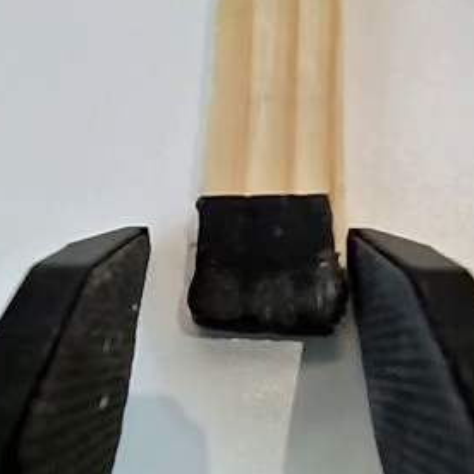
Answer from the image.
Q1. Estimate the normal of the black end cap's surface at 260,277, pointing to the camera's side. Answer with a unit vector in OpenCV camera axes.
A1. [-0.16, -0.16, -0.97]

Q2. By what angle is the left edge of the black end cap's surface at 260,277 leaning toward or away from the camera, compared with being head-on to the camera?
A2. 7 deg away

